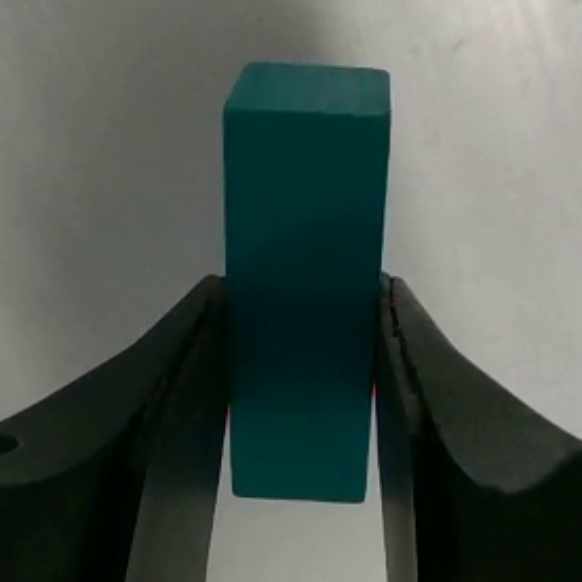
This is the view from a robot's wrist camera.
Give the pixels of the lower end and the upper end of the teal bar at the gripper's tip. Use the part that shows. (292,499) and (309,66)
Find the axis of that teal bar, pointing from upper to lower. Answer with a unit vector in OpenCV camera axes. x=-0.03, y=0.87, z=0.50
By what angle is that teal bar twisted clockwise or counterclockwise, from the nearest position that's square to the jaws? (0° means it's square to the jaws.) 3° CW.
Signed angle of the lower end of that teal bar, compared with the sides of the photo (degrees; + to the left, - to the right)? 2
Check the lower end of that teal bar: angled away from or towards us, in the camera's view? Away.
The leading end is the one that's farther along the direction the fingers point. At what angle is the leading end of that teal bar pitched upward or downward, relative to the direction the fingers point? 63° up.
